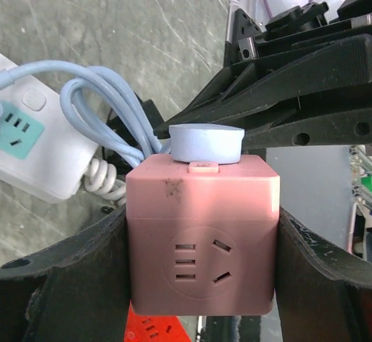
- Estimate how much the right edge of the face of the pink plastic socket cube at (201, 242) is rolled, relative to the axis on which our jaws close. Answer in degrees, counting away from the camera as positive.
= 3
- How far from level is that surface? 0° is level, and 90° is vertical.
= 48 degrees
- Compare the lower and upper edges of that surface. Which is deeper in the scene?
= the lower edge
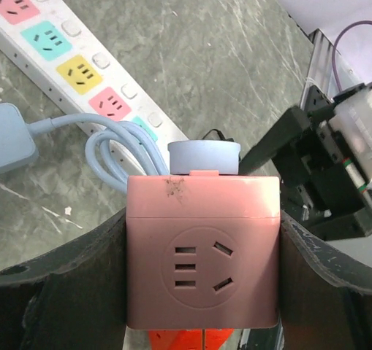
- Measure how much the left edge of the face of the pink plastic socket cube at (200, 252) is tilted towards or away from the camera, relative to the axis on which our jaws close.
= 3 degrees towards the camera
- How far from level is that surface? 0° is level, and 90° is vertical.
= 39 degrees
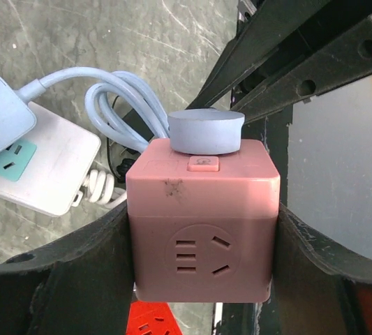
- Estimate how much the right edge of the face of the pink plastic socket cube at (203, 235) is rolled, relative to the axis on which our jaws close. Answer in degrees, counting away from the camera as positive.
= 2
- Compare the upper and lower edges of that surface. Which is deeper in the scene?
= the lower edge
